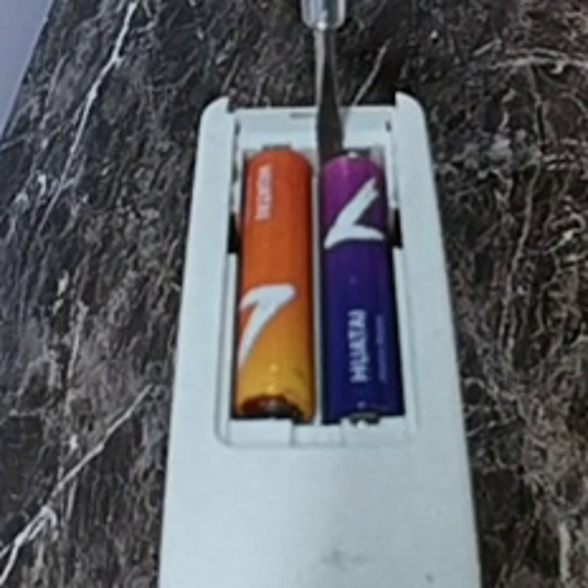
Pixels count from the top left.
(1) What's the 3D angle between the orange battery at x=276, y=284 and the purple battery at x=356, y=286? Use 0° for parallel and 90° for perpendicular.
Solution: 1 degree.
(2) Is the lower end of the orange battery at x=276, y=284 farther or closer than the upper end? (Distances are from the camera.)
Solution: Closer.
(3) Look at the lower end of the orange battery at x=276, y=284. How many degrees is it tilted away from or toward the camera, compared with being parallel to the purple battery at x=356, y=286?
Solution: 0 degrees.
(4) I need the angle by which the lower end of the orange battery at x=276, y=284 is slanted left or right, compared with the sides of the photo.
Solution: 1 degree left.
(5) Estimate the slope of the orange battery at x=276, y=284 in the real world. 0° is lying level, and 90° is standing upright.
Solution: 7 degrees.
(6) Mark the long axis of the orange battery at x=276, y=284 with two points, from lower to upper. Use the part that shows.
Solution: x=273, y=418 and x=279, y=151
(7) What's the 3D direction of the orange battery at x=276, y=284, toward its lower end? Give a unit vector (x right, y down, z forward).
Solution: [-0.01, 0.80, -0.60]
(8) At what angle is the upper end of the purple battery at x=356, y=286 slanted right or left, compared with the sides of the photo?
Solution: 3 degrees left.
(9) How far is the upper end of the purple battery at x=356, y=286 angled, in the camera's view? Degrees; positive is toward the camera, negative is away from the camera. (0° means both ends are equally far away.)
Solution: -38
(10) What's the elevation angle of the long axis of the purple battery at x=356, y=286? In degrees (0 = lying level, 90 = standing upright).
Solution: 7 degrees.
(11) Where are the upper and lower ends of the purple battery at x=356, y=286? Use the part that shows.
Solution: x=348, y=153 and x=364, y=419
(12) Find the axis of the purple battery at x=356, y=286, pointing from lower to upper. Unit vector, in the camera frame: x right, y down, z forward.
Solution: [0.00, -0.80, 0.60]
